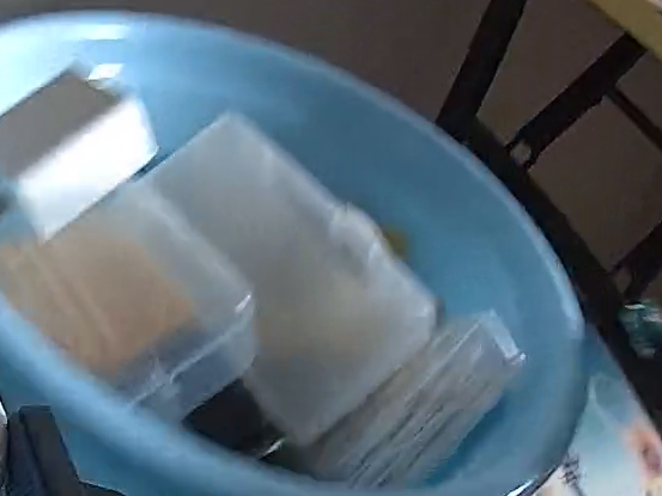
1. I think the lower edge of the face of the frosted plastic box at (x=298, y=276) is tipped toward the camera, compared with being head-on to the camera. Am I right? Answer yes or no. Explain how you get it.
Normal (right, down, forward): [0.01, -0.49, -0.87]
Result: yes
